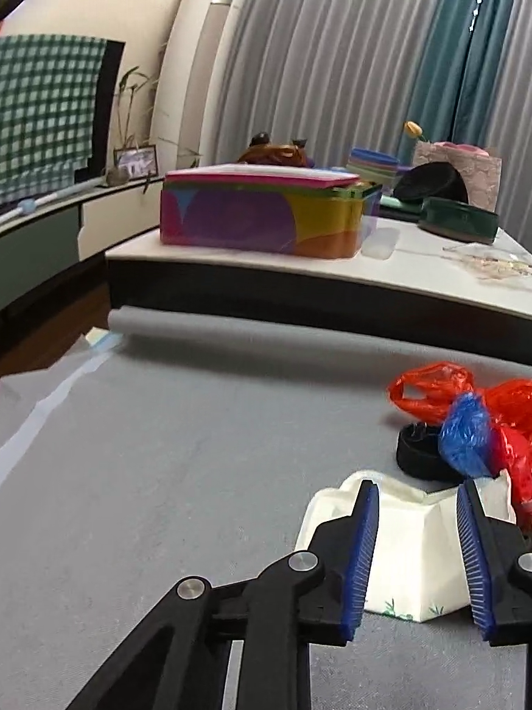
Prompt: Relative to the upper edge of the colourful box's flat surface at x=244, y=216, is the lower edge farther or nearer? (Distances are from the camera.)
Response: farther

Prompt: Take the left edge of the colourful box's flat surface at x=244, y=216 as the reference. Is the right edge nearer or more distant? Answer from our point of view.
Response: nearer

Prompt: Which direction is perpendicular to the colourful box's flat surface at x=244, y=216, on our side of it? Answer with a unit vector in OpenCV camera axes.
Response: (-0.35, 0.49, -0.79)

